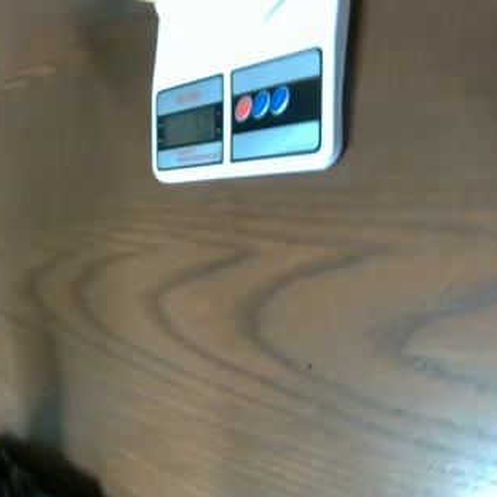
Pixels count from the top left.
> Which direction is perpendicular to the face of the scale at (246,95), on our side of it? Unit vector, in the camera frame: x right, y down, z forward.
x=-0.68, y=0.02, z=-0.73
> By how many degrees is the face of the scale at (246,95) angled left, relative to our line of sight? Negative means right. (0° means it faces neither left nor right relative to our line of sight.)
44
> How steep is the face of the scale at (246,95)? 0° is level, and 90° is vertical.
7 degrees
